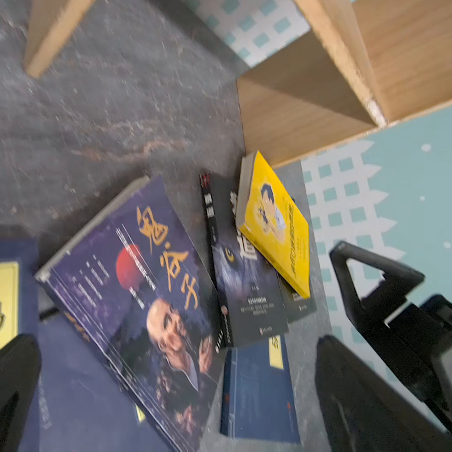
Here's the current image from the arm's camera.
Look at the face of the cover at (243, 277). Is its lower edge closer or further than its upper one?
closer
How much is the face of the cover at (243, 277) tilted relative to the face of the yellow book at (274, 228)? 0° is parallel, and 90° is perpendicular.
4°
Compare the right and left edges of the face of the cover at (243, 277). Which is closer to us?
left
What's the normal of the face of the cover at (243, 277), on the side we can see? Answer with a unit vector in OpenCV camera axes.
[0.79, -0.25, -0.56]
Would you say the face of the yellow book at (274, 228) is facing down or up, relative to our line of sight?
up
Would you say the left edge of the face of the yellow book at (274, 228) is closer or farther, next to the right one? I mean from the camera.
closer
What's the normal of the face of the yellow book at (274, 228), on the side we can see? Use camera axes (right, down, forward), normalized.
[0.82, -0.19, -0.54]
